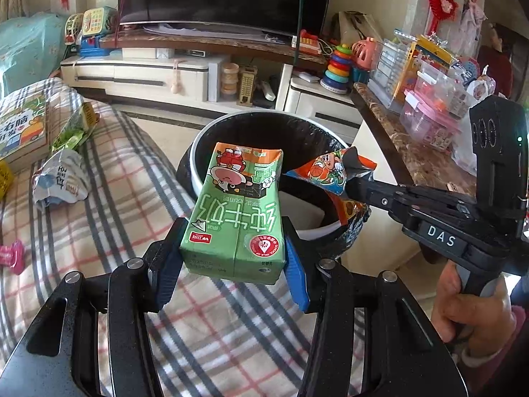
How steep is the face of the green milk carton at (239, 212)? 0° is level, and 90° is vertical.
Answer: 3 deg
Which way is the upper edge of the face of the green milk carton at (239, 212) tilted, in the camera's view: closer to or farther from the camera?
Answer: farther from the camera
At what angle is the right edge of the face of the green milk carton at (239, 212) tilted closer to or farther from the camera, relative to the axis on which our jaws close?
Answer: farther from the camera by 3 deg
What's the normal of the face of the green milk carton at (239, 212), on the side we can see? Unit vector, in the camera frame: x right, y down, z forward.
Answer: [0.18, -0.62, -0.77]
